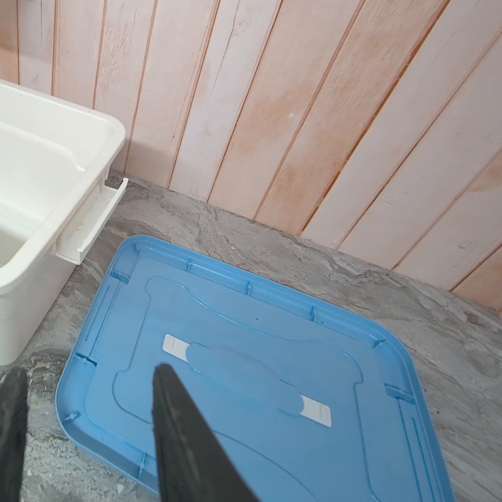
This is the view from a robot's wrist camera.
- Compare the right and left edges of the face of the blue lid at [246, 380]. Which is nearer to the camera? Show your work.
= Normal (right, down, forward): (0.36, -0.64, -0.68)
Result: Left.
